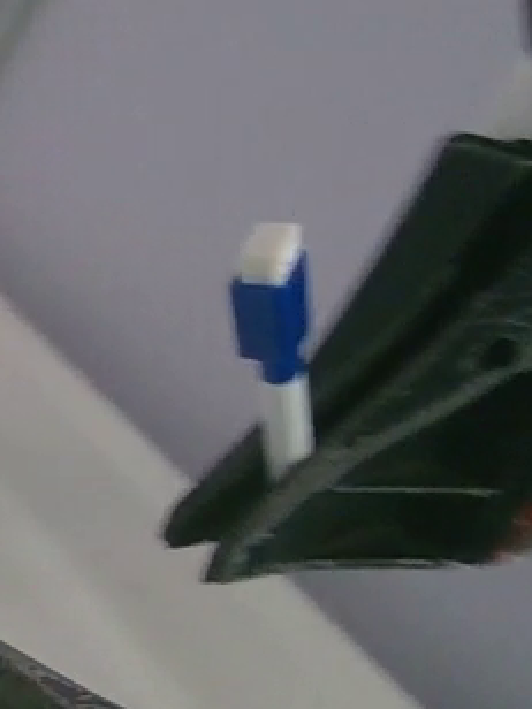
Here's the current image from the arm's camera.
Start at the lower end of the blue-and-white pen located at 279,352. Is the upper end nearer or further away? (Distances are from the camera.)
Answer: Nearer
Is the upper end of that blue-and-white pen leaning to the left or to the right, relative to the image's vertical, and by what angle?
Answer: 7 degrees to the left
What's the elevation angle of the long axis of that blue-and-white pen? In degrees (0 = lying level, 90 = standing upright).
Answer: 39 degrees
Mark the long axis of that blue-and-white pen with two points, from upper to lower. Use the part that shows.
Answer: 264,223 and 293,477
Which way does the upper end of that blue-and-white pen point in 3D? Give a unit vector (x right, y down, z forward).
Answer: x=-0.10, y=-0.66, z=-0.74
